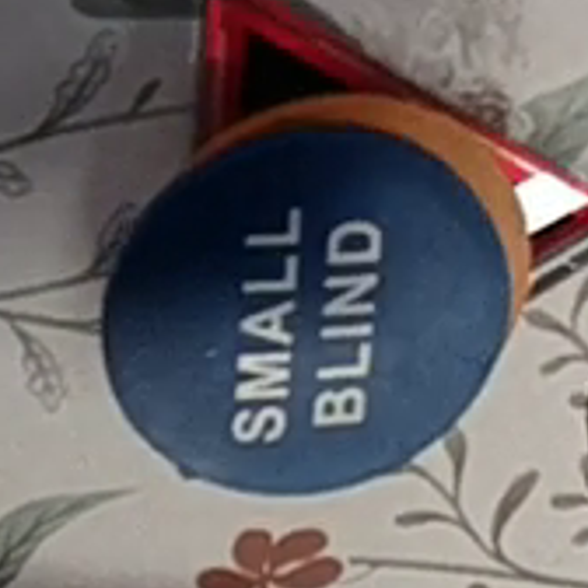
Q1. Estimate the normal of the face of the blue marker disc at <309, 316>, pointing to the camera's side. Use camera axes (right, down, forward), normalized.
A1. (0.21, 0.42, -0.89)

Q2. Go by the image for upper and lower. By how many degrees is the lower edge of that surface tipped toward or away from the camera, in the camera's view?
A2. away by 26°

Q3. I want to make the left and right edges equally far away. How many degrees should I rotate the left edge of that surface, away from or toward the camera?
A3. turn it away from the camera by 14°

